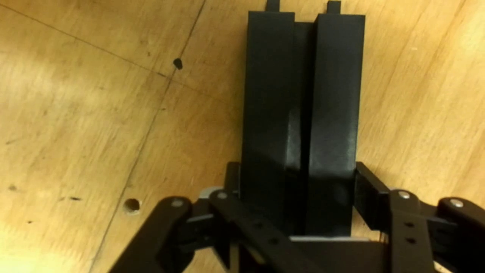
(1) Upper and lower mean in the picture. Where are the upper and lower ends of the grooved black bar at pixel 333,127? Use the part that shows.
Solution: 340,12 and 327,237
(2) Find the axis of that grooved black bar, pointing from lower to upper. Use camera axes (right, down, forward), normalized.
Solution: x=0.04, y=-1.00, z=-0.05
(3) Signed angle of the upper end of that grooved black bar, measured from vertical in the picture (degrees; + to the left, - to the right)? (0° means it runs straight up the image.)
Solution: -3
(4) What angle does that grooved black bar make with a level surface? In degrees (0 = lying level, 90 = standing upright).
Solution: 0 degrees
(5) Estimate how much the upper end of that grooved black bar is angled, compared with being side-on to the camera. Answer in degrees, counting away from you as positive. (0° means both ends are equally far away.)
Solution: 0
